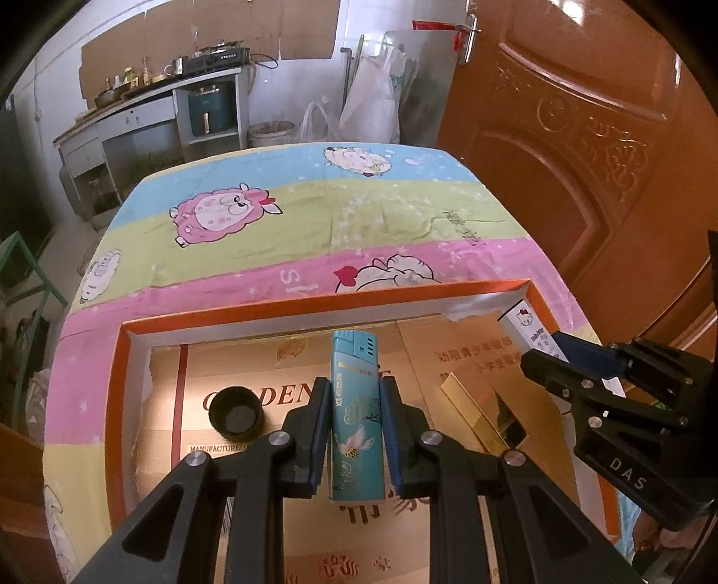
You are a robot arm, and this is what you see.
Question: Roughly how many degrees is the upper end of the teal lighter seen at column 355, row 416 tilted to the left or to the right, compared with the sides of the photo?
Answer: 2 degrees to the left.

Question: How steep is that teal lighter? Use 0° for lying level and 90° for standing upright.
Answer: 1 degree.

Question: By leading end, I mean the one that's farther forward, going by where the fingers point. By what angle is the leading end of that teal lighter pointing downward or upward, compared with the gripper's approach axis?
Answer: 38 degrees upward.

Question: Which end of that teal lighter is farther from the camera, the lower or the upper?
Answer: The upper end.

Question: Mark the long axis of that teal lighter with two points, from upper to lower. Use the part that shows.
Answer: column 353, row 330 and column 358, row 502

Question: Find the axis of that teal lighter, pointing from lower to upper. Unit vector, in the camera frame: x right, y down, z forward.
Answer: x=-0.03, y=-0.75, z=0.66

